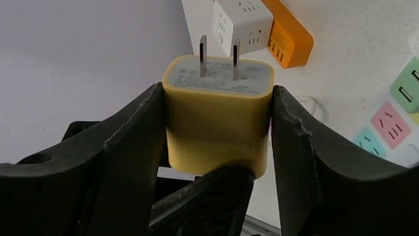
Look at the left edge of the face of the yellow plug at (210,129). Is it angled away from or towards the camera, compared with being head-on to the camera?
Away from the camera

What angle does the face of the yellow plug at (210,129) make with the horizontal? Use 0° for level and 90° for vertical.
54°

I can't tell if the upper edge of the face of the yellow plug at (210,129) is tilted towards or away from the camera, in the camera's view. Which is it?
Towards the camera

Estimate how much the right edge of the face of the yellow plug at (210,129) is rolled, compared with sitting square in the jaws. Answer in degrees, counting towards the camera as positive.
9

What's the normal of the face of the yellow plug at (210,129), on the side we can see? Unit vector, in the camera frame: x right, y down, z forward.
(-0.22, 0.62, -0.76)

